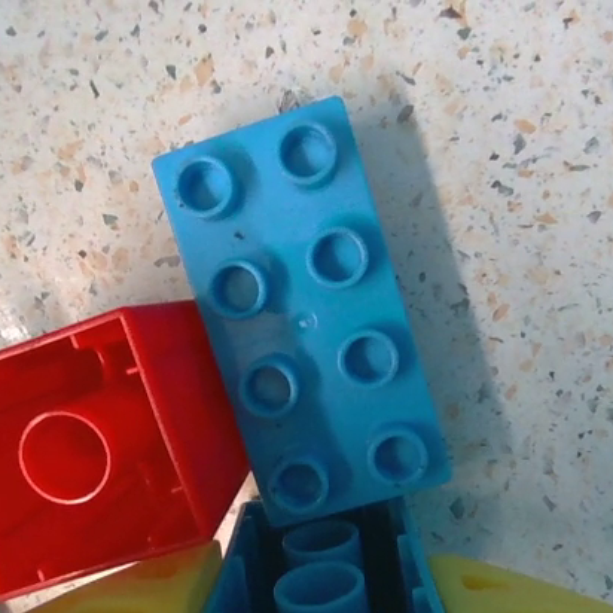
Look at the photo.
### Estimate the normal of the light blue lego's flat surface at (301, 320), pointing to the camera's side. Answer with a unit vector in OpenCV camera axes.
[-0.09, 0.02, -1.00]

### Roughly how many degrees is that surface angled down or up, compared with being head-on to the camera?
down by 2°

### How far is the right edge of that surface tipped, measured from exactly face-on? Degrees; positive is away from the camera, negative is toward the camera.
-5

